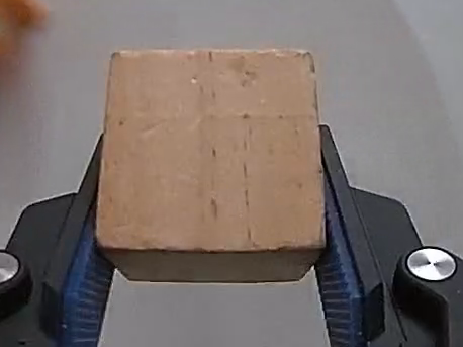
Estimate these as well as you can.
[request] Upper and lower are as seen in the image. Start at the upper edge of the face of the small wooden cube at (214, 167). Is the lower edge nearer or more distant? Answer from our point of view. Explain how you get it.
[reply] Normal (right, down, forward): [-0.03, -0.30, -0.95]
Result: Nearer.
